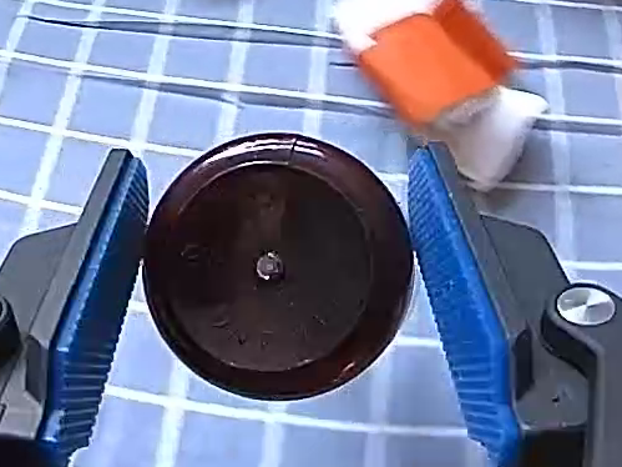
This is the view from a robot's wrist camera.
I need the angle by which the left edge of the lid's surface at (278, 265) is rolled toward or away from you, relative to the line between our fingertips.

7 deg away

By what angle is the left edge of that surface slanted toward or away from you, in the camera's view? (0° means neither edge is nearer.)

7 deg away

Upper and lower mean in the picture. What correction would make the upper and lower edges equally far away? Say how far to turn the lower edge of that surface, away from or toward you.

Turn it 7 deg toward me

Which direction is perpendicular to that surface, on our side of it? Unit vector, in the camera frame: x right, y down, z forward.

(-0.08, 0.09, -0.99)

